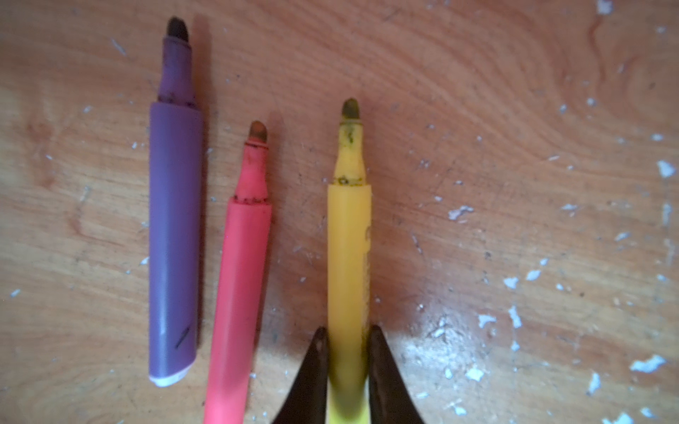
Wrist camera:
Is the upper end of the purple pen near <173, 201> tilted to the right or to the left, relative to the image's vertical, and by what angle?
right by 1°
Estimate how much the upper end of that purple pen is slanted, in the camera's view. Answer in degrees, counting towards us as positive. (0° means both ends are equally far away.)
13
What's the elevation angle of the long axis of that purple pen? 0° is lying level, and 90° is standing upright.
1°
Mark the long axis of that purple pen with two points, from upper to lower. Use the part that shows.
<176, 17> and <170, 384>
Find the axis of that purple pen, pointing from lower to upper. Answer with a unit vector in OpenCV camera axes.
(0.11, -0.98, -0.17)
